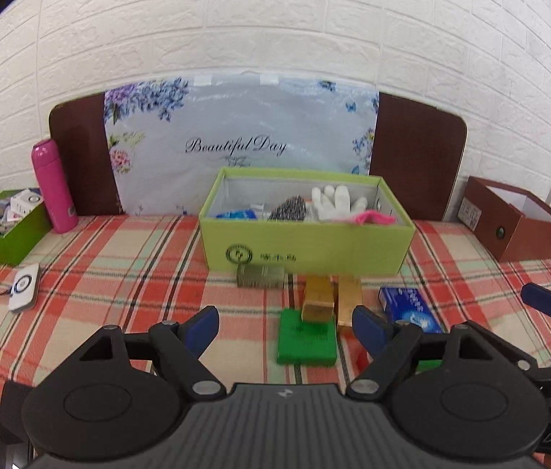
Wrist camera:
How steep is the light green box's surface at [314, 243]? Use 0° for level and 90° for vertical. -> 88°
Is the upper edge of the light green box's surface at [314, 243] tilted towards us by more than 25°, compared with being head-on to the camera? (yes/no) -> Yes
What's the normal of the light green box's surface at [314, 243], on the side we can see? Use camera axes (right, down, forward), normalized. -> (-0.02, 0.60, -0.80)
